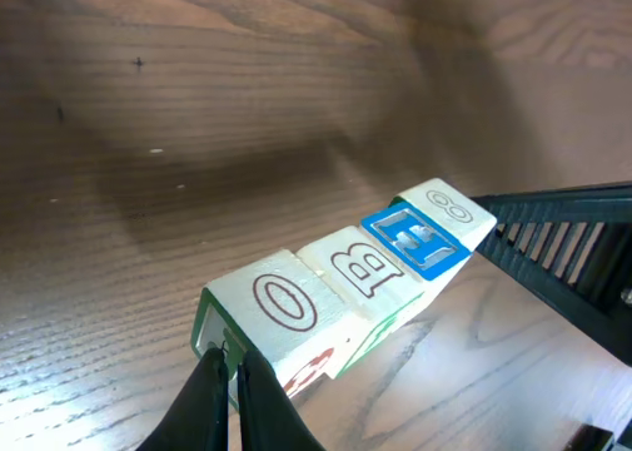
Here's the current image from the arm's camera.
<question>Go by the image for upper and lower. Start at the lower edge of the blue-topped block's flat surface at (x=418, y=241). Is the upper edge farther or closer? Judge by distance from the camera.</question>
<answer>farther</answer>
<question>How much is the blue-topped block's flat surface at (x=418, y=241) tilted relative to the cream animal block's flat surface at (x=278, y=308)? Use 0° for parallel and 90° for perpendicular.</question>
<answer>3°</answer>
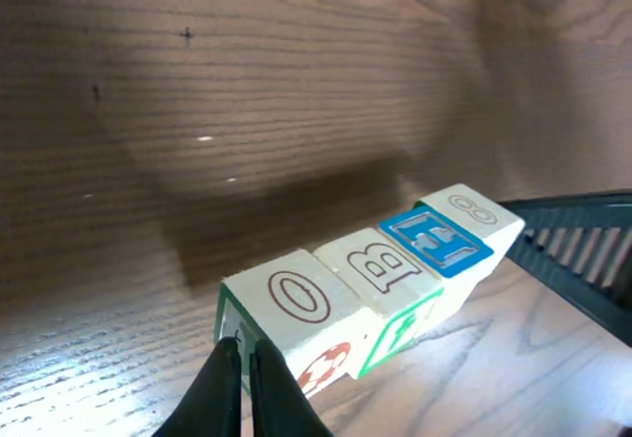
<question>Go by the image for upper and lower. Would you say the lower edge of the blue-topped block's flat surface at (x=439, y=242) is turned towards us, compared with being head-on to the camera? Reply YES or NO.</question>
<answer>YES</answer>
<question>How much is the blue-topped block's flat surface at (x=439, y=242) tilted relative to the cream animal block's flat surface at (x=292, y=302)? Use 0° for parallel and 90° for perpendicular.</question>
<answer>2°</answer>
